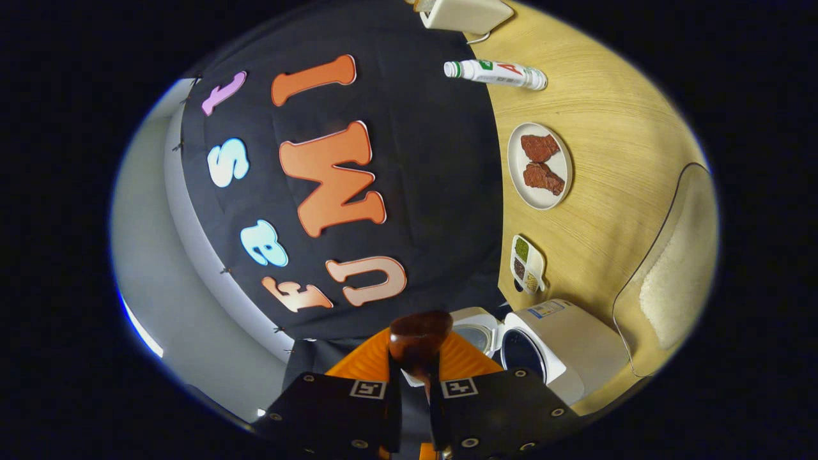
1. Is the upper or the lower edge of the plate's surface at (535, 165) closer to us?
The upper edge
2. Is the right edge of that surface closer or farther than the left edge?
Closer
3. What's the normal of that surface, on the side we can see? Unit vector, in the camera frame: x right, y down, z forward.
(-0.97, 0.25, 0.04)
